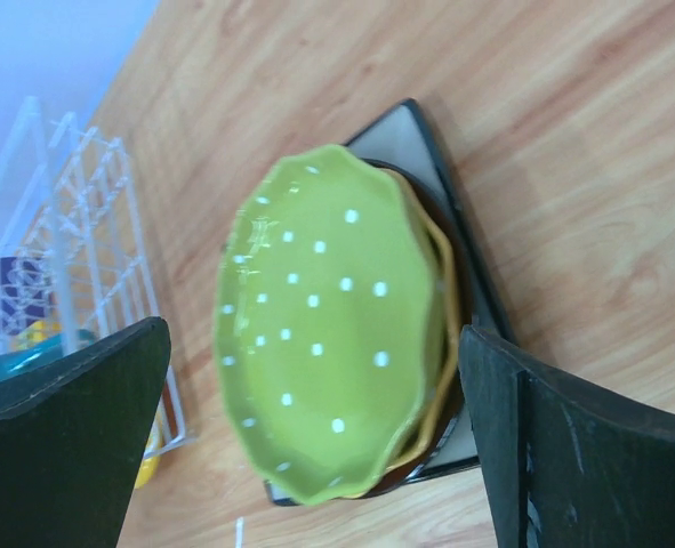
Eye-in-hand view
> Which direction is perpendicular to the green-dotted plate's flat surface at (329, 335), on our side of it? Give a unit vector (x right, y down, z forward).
x=-0.76, y=-0.08, z=-0.64
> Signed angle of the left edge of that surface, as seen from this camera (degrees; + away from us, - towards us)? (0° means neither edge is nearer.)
51
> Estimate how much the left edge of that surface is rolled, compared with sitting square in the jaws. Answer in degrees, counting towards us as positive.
-49
